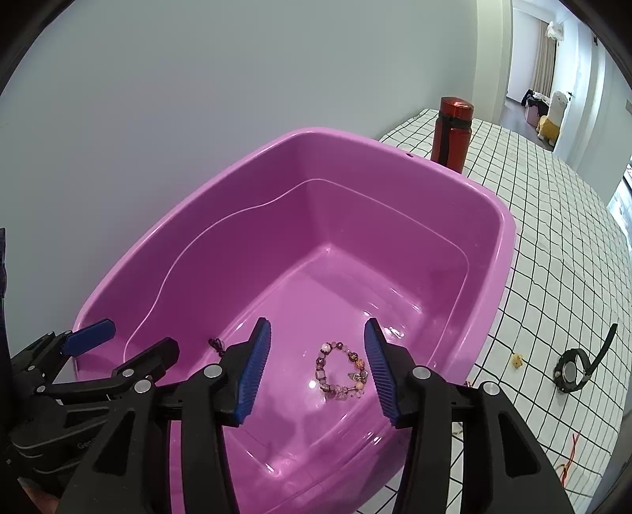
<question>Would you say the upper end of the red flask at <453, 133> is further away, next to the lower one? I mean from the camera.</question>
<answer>no</answer>
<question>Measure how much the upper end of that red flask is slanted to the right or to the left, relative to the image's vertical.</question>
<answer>right by 10°</answer>
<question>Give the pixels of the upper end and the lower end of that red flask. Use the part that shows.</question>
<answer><458, 97> and <446, 169></answer>
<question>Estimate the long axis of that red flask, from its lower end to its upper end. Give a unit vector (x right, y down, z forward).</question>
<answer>(-0.11, -0.65, -0.75)</answer>
